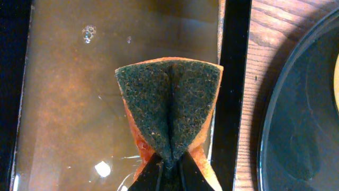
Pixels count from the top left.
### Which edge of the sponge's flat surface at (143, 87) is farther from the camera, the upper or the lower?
upper

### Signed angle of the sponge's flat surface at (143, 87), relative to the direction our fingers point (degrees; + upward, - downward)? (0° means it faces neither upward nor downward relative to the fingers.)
36

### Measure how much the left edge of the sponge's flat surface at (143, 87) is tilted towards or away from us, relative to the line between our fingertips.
towards by 1°

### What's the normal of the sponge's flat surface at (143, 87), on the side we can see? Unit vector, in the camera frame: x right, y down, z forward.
x=0.01, y=-0.18, z=-0.98

